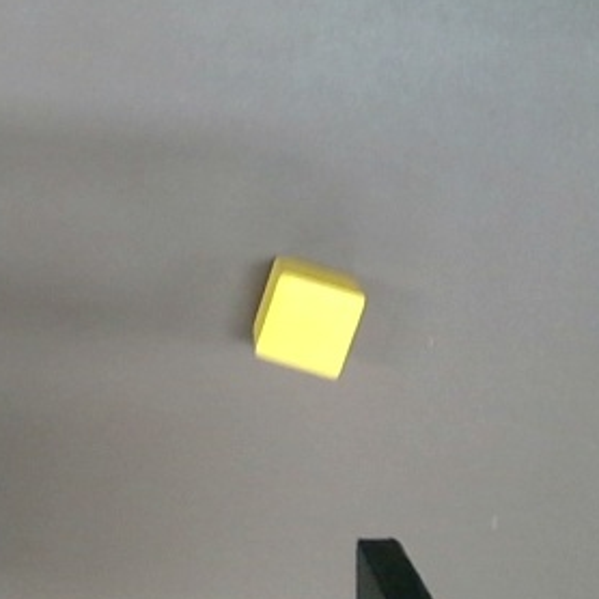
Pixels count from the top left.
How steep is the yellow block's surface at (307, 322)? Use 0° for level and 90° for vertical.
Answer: 2 degrees
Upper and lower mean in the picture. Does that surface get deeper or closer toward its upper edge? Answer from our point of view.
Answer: closer
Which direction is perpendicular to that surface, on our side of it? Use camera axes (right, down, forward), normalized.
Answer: x=0.03, y=0.25, z=-0.97
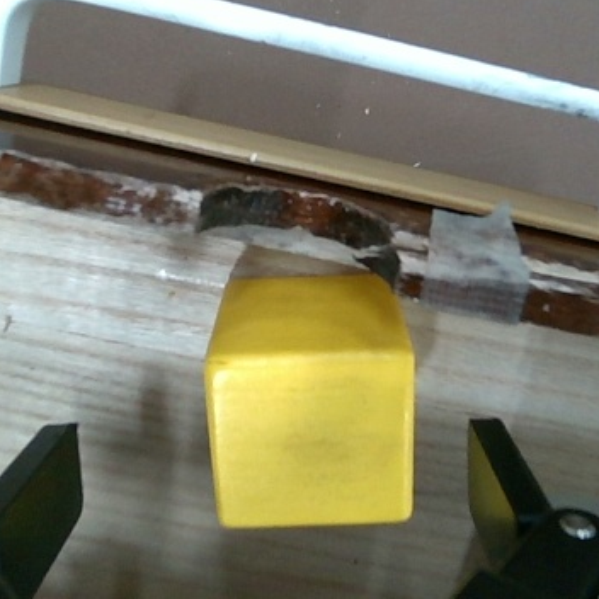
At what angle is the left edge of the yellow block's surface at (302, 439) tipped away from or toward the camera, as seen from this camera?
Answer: 1 degree toward
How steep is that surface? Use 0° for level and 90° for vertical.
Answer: 2 degrees
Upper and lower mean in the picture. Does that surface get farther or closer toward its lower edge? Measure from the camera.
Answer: farther
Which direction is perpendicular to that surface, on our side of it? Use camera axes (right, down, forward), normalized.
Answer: x=0.01, y=0.44, z=-0.90
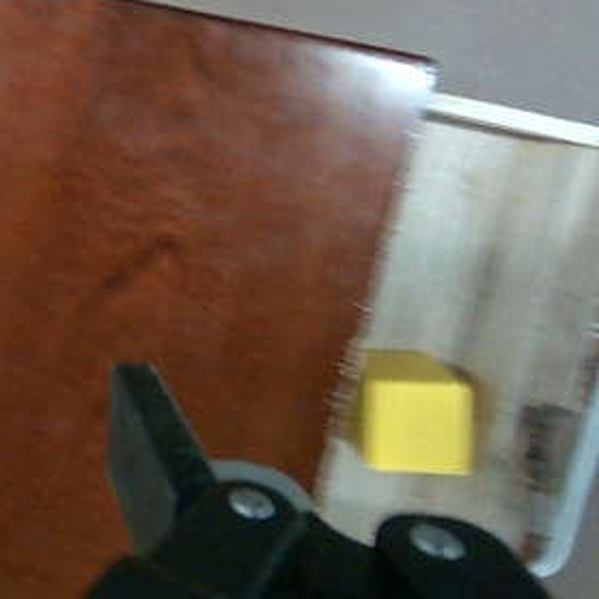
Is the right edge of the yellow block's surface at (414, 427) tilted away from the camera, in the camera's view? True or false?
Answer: true
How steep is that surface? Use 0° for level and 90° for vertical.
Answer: 1 degree
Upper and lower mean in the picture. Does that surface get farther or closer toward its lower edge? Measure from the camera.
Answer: farther
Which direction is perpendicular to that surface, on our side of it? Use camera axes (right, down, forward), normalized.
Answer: x=0.25, y=0.28, z=-0.93
